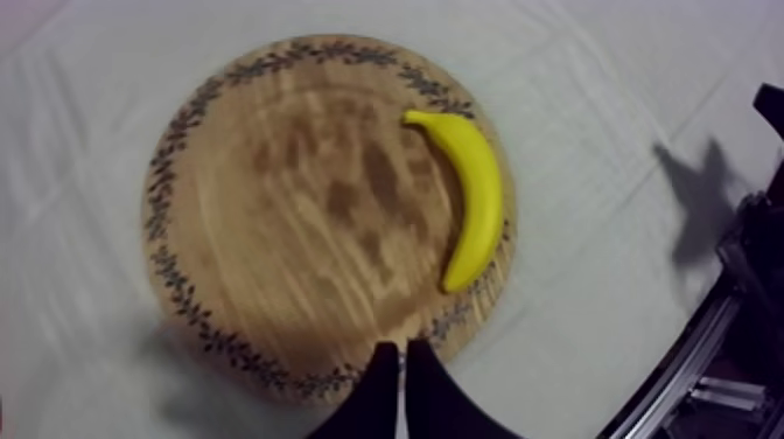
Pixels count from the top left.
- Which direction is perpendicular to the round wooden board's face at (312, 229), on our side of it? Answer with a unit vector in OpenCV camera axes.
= x=0.08, y=-0.19, z=-0.98
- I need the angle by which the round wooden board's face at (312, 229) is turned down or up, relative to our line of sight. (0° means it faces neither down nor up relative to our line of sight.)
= 10° up.
